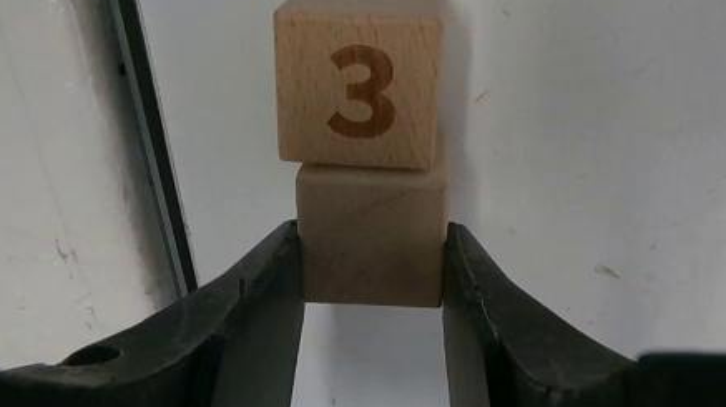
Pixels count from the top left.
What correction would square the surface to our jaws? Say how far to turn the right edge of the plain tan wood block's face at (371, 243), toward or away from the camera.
Turn it away from the camera by 1 degree.
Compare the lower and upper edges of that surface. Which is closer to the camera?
Upper.
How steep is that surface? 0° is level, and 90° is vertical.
2 degrees.
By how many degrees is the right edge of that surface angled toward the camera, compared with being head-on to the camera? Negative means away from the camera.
4
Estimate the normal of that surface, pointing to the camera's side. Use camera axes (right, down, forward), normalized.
x=-0.07, y=0.46, z=-0.89
